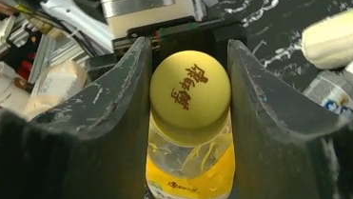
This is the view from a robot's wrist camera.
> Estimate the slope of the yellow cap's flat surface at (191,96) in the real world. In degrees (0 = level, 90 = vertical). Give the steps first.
Normal (right, down, forward): [0.01, -0.26, -0.97]
Up: [-0.56, -0.50, -0.67]
Result: 40°.
